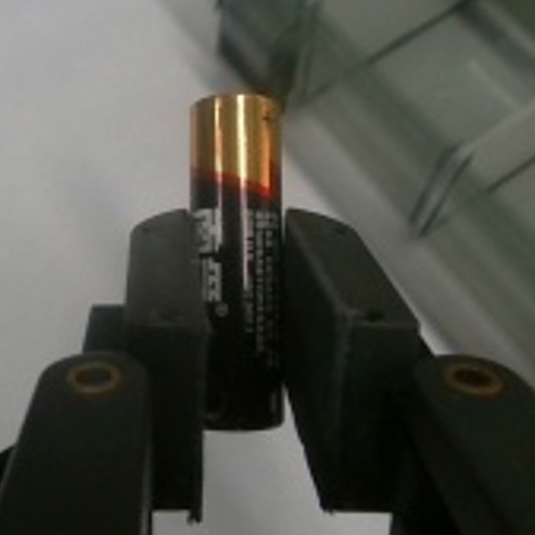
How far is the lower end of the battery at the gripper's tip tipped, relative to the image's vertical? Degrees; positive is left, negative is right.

-1

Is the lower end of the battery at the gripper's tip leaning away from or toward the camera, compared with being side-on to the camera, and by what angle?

Toward by 6°

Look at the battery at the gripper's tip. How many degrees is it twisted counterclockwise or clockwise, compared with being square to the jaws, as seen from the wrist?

0°

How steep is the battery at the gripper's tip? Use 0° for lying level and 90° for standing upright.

14°

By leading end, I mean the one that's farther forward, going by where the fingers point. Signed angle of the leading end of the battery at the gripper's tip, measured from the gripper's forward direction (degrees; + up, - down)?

65

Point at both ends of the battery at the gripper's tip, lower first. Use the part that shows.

<243, 429> and <238, 95>

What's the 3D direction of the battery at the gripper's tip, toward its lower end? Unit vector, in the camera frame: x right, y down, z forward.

x=0.02, y=1.00, z=-0.09

